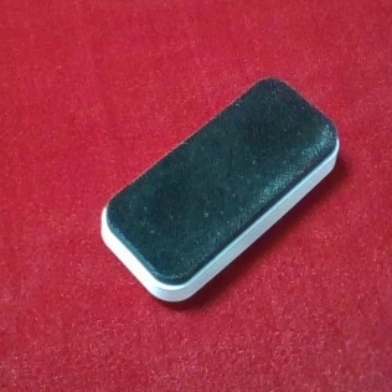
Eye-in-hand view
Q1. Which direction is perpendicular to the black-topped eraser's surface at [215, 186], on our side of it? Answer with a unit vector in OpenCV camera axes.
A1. x=0.07, y=-0.43, z=-0.90

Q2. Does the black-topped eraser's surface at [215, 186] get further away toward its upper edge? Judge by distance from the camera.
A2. yes

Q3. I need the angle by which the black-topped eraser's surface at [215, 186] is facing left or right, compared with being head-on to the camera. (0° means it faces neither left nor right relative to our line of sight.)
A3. 6 degrees right

